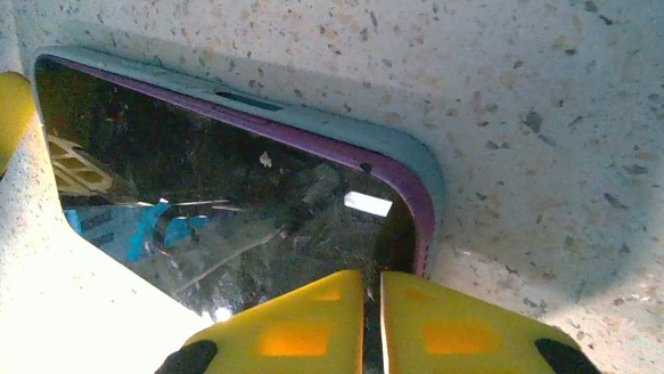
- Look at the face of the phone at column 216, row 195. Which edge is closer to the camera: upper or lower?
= the upper edge
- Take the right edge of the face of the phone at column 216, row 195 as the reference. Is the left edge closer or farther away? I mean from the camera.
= farther away
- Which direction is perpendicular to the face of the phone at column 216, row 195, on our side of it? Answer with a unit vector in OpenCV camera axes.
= (-0.57, 0.37, -0.74)
